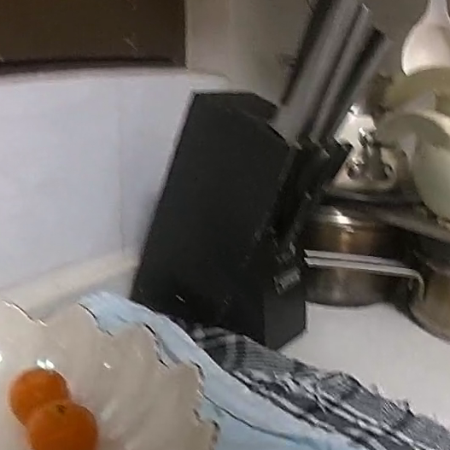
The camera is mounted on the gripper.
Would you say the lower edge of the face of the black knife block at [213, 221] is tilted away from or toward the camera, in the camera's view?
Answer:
Away from the camera
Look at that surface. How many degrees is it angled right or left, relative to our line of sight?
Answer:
Left by 38°
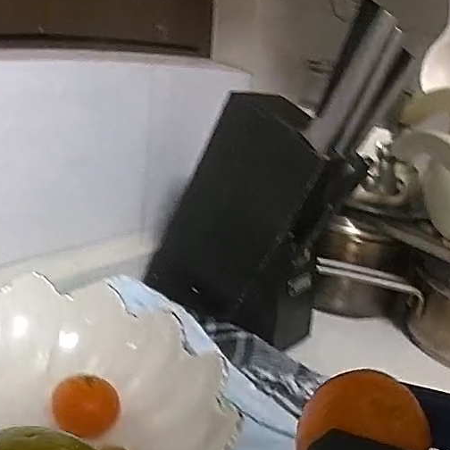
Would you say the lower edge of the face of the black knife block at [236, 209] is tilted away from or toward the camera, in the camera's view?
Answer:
Away from the camera
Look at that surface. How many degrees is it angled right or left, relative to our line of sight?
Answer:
Left by 35°
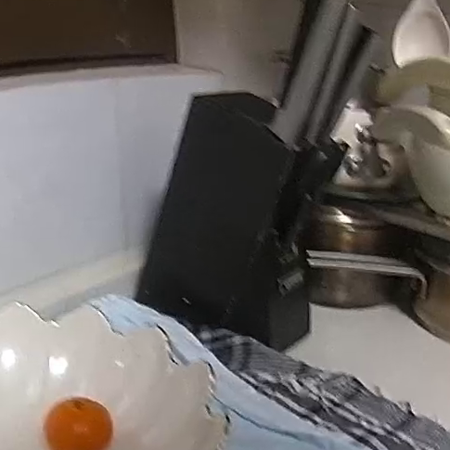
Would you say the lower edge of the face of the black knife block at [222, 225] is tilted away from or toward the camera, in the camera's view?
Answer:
Away from the camera
